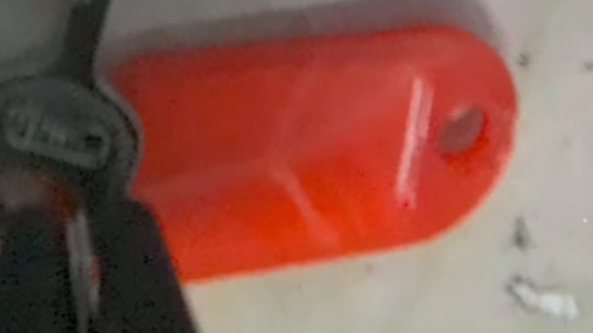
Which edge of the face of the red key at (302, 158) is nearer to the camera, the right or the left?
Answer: Left
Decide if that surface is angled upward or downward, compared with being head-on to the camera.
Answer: Down
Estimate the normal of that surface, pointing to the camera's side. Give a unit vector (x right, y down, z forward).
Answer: (0.45, 0.51, -0.73)
